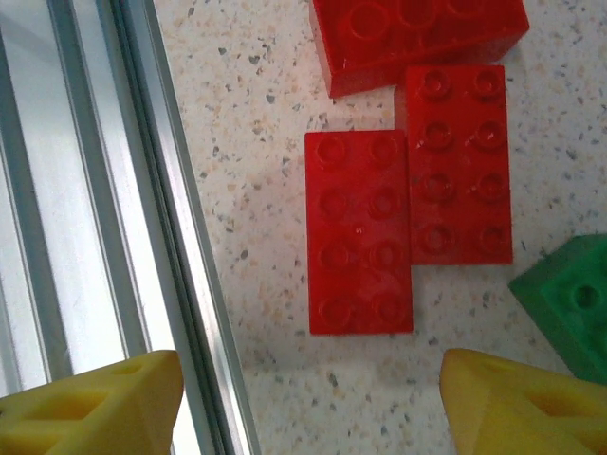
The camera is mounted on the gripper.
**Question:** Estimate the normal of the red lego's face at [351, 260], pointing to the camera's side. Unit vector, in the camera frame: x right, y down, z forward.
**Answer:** x=0.01, y=-0.14, z=-0.99

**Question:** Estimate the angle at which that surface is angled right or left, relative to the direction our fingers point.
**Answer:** 2 deg right.

